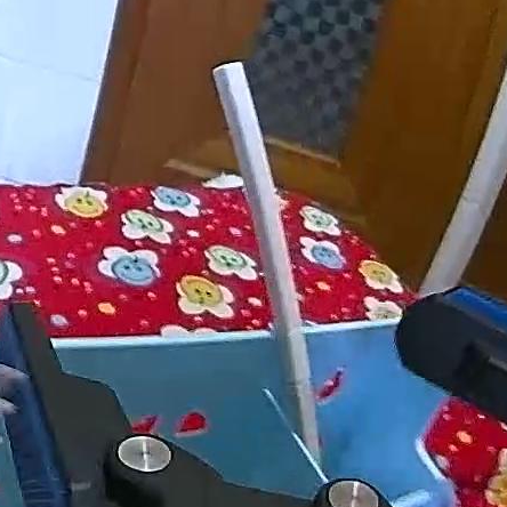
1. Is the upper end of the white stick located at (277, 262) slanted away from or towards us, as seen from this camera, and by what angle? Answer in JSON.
{"direction": "towards", "degrees": 9}
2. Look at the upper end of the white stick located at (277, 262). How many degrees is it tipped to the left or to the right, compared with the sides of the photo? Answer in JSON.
{"direction": "left", "degrees": 13}
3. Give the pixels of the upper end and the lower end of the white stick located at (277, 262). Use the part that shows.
(223, 65) and (311, 462)
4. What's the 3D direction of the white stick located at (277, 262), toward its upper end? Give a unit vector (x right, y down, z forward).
x=-0.25, y=-0.96, z=-0.12
